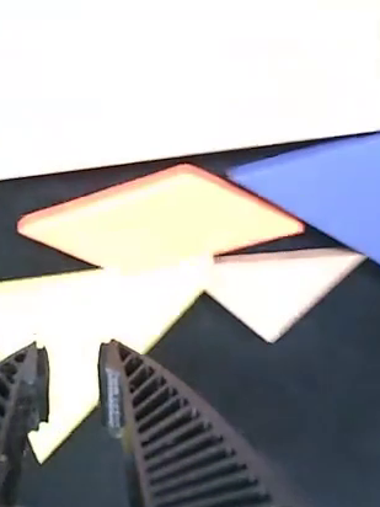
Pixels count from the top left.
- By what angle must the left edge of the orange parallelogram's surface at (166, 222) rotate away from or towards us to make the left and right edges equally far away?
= turn it 7 degrees away from us
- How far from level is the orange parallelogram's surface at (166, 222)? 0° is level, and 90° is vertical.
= 3 degrees
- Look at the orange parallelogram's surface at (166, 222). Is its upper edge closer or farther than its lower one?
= closer
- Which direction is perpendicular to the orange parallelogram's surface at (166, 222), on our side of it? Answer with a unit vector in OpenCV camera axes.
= x=0.14, y=0.46, z=-0.88
